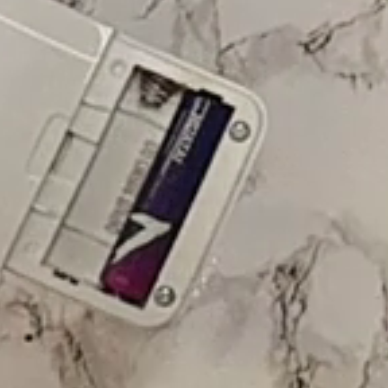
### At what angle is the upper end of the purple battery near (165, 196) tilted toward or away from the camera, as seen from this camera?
toward the camera by 3 deg

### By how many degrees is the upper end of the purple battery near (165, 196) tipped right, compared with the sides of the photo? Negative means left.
25

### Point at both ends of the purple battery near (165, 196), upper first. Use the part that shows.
(212, 96) and (117, 296)

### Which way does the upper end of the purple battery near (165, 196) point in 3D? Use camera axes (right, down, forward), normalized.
(0.41, -0.91, -0.03)

